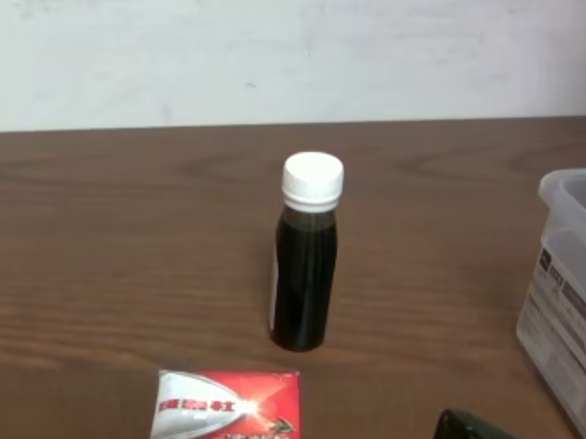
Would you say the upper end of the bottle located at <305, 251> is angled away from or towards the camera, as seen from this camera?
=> Towards the camera.
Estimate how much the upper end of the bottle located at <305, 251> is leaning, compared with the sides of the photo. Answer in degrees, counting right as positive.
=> 7
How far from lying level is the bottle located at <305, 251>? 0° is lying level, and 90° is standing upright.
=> 87°.
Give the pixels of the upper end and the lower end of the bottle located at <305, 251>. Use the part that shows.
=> <317, 152> and <292, 350>
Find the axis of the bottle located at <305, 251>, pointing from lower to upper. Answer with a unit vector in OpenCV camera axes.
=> [0.09, -0.87, -0.49]
